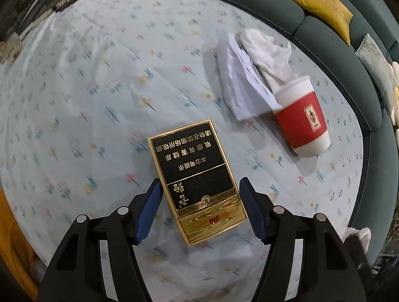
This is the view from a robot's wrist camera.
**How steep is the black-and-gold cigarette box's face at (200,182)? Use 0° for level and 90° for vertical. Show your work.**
Normal (right, down, forward): (0.12, -0.15, -0.98)
Up: (0.13, -0.16, -0.98)
Result: 1 deg

